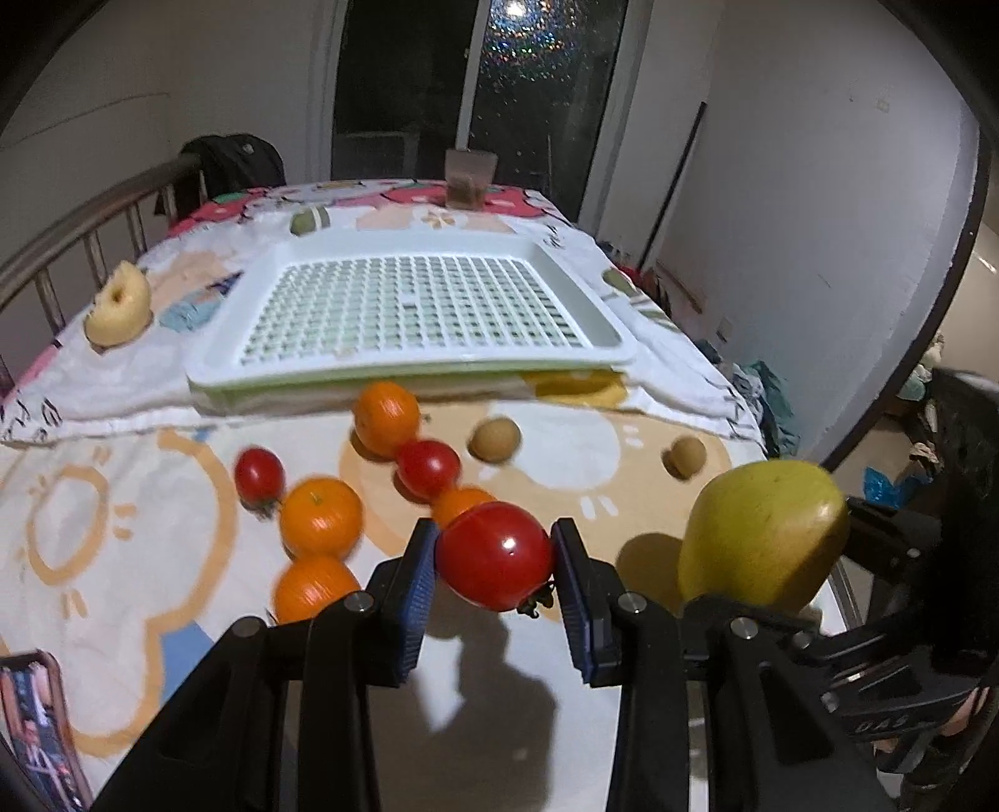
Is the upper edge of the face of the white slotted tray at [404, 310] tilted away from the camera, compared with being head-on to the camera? Yes.
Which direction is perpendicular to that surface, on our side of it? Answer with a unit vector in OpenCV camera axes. x=0.15, y=-0.72, z=-0.67
